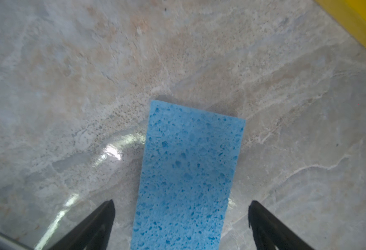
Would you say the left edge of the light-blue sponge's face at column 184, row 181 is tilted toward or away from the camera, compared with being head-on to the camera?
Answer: toward
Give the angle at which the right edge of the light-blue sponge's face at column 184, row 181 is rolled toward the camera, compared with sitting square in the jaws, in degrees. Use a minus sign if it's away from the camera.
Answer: -6
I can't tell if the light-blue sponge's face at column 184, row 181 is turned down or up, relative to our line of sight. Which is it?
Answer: down
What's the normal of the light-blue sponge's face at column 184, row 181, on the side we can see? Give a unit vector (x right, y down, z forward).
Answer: x=0.13, y=0.11, z=-0.98
